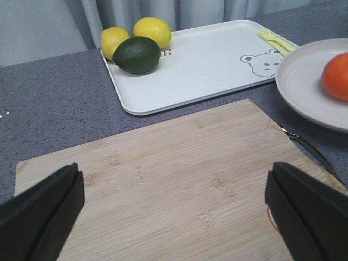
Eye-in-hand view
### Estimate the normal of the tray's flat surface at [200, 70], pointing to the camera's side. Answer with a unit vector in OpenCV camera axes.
(-0.04, -0.75, -0.67)

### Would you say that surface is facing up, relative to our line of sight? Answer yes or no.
Yes.

